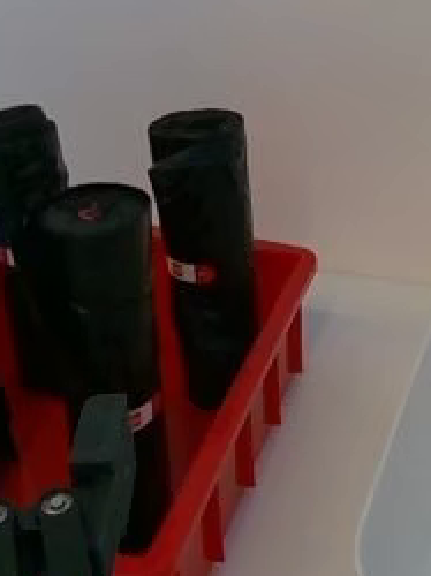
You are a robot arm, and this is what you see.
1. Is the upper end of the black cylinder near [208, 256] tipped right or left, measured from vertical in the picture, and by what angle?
5° left
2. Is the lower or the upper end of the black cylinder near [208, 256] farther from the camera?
The lower end
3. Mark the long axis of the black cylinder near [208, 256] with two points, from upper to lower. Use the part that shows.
[195, 110] and [222, 407]
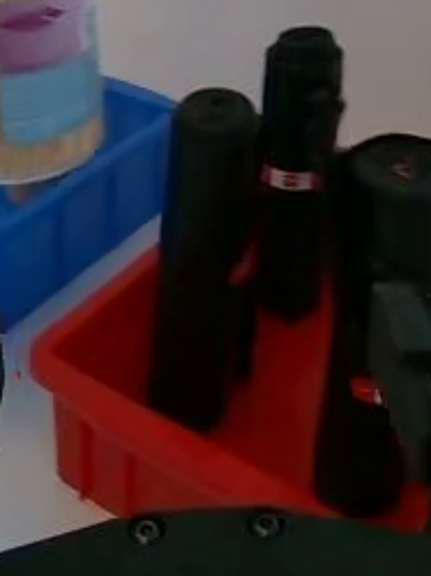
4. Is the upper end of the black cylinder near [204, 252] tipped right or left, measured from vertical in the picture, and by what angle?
4° right
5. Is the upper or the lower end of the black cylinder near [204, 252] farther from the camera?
The lower end
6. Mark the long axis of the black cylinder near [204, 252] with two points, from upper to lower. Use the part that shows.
[216, 88] and [191, 428]
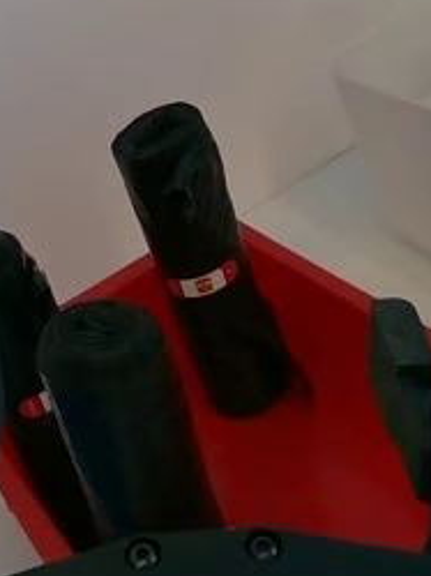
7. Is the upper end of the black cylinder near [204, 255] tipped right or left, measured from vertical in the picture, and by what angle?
20° left
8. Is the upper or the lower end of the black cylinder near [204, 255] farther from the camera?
The lower end
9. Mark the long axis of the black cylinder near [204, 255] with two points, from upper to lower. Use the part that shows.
[151, 111] and [261, 410]
